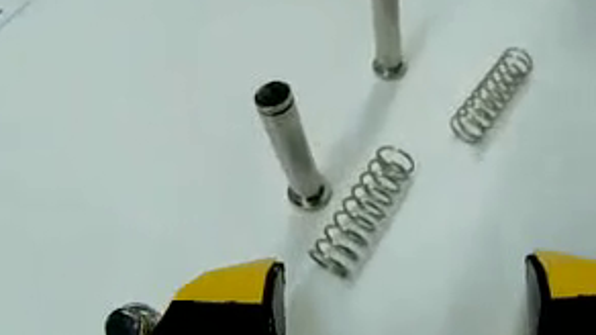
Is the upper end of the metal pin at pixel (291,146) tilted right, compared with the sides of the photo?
No
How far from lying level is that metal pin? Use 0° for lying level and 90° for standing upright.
89 degrees
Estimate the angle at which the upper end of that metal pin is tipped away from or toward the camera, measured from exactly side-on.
Toward by 54 degrees
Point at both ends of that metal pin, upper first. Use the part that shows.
(267,82) and (317,209)
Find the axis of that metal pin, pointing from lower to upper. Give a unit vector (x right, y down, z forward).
(-0.21, -0.53, -0.82)
